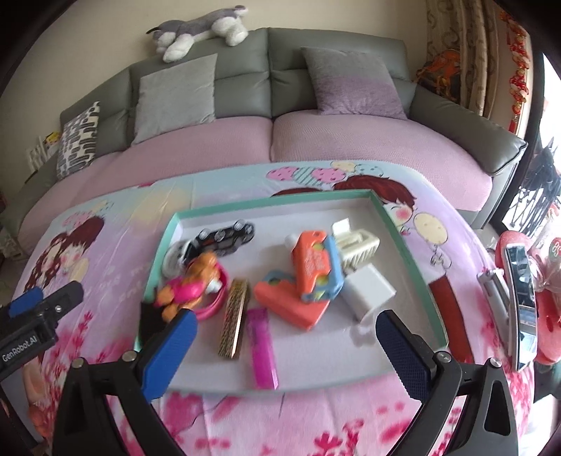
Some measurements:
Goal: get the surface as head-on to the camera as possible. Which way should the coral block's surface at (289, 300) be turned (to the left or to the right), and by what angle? Turn it to the right by 3°.
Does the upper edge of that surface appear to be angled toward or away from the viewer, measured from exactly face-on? Away from the viewer.
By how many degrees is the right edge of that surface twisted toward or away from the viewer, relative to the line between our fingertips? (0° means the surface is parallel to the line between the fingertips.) Toward the viewer by 4°.
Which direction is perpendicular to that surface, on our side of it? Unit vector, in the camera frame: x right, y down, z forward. x=-0.08, y=-0.74, z=-0.67
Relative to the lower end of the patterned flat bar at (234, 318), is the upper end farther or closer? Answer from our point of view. Farther.
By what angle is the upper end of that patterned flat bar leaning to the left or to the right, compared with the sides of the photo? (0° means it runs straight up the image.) To the right by 9°.
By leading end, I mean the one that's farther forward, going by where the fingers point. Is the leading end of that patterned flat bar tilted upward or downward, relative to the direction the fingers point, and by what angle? Upward by 39°.
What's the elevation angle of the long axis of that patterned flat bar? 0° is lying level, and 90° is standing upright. 4°.
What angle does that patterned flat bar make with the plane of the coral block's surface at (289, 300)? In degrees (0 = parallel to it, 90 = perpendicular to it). 6°.
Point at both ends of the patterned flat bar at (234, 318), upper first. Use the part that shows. (241, 278) and (228, 358)
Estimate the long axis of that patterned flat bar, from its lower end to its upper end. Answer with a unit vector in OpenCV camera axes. x=0.08, y=-0.74, z=0.66
